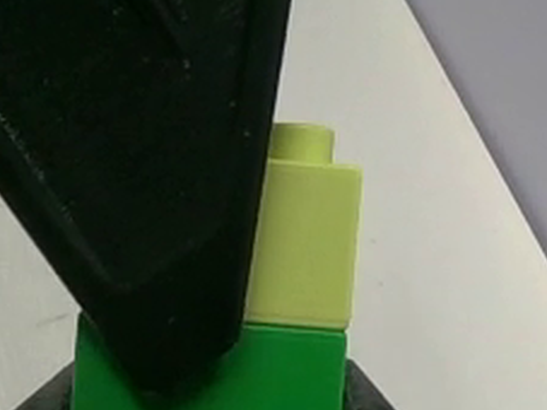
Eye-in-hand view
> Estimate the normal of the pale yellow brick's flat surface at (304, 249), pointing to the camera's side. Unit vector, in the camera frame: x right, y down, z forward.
(0.30, 0.00, -0.95)
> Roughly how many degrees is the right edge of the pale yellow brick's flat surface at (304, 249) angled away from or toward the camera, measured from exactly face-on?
away by 19°
